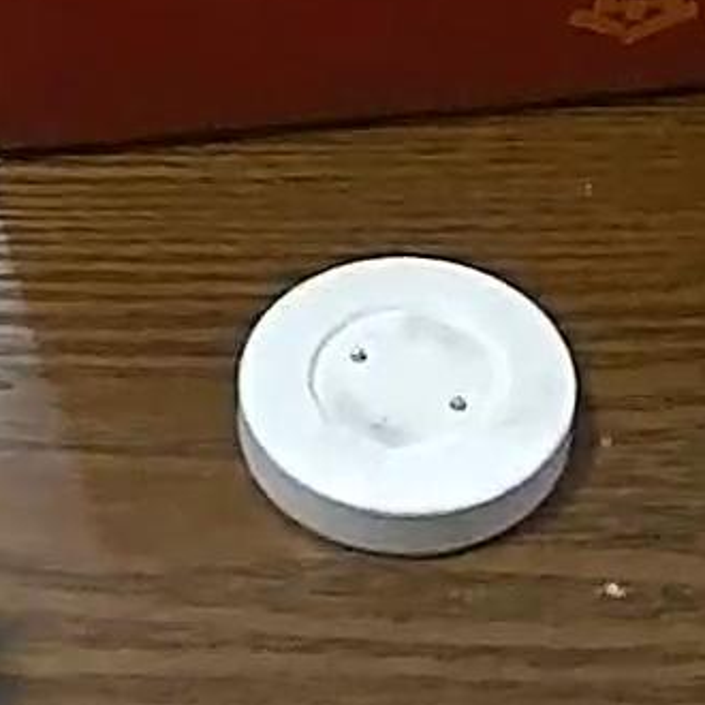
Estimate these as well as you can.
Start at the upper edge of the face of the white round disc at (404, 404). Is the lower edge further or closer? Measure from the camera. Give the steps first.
Normal (right, down, forward): x=0.03, y=-0.63, z=-0.78
Result: Closer

